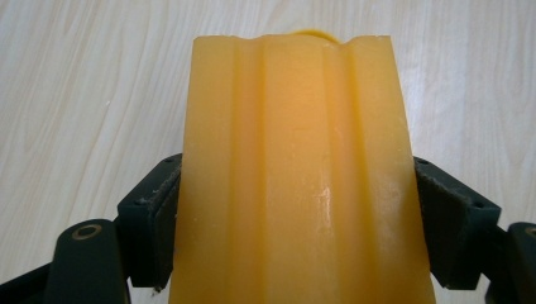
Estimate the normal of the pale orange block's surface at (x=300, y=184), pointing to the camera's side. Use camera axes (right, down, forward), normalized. (-0.01, -0.23, -0.97)
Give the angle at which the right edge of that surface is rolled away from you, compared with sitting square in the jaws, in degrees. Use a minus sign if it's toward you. -1
